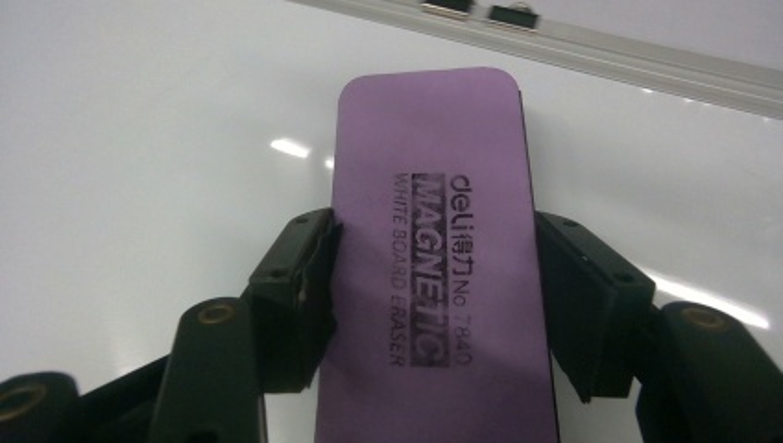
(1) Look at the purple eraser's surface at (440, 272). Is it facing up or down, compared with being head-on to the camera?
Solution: Up
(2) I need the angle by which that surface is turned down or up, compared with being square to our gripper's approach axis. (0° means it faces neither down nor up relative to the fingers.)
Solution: Up by 36°
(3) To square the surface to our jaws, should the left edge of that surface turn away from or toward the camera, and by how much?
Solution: Turn it toward the camera by 7°
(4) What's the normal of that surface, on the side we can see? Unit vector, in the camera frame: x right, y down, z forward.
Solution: x=-0.11, y=-0.30, z=-0.95
